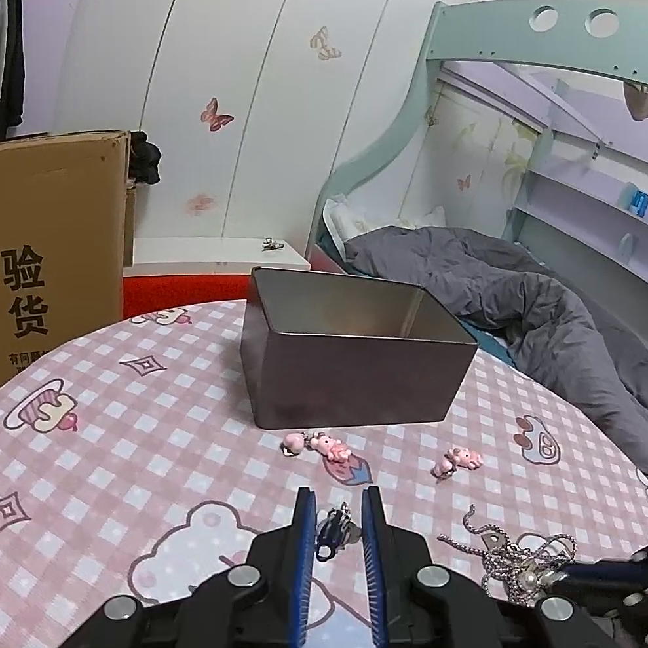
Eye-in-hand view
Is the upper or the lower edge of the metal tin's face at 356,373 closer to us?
Upper
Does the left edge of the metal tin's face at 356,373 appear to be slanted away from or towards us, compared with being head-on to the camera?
Towards
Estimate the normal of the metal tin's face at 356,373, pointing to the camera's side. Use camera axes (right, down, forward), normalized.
(0.28, 0.49, -0.82)
